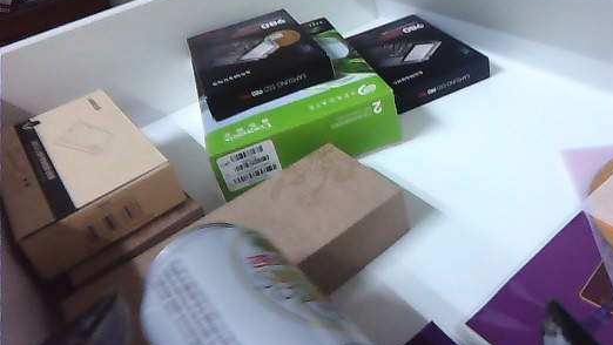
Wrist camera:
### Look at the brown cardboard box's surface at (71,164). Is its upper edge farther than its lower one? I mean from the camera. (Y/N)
Y

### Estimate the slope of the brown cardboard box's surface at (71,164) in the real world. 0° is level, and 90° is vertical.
2 degrees

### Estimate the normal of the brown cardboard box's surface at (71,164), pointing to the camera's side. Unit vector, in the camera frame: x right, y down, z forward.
(-0.23, -0.77, -0.59)

